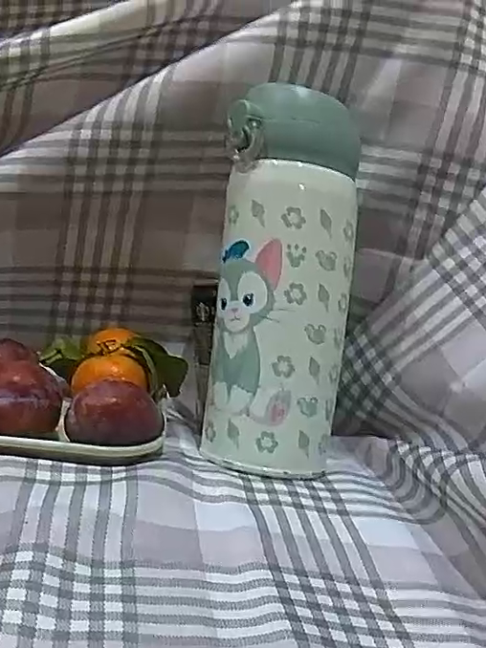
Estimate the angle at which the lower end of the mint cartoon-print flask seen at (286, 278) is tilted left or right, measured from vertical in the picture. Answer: left by 3°
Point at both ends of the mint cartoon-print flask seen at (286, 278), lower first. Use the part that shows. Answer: (269, 474) and (293, 84)
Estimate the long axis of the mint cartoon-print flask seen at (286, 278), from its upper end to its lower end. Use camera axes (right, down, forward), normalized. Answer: (-0.09, 1.00, -0.01)
